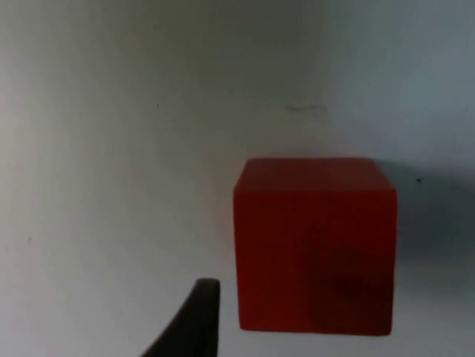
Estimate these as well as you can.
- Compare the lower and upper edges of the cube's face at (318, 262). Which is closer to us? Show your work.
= Normal (right, down, forward): [-0.13, 0.20, -0.97]
Result: The upper edge
